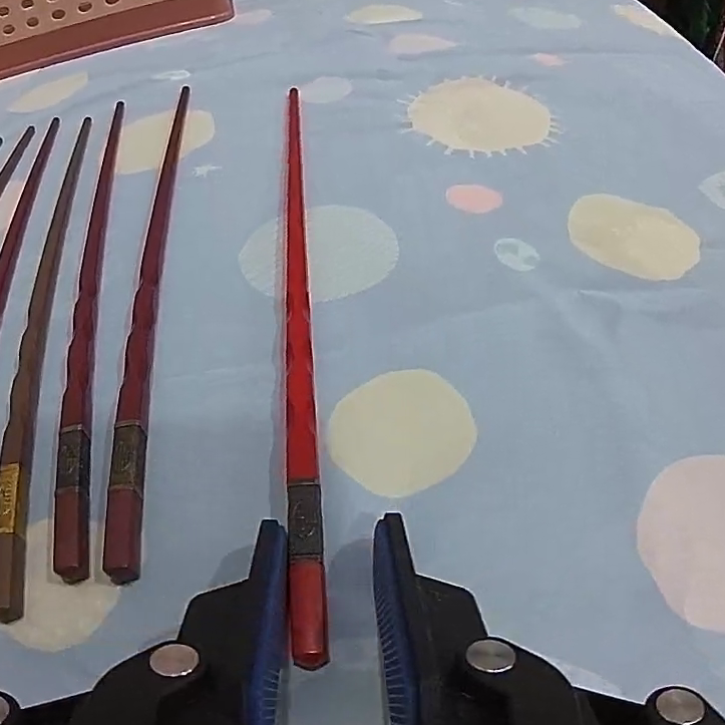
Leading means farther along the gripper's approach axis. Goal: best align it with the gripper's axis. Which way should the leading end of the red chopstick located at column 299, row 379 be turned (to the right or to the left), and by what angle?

turn it right by 4°

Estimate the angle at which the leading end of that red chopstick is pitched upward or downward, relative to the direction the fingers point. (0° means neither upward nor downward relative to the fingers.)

up by 36°

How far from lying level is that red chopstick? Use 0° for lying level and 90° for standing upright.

1°

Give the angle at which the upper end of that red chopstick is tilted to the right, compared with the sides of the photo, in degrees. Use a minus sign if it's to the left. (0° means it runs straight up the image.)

-2

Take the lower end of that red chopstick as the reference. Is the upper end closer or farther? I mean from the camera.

farther

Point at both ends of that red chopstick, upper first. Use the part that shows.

column 292, row 88 and column 311, row 669

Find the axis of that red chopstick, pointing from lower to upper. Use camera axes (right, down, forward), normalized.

[-0.09, -0.75, 0.65]

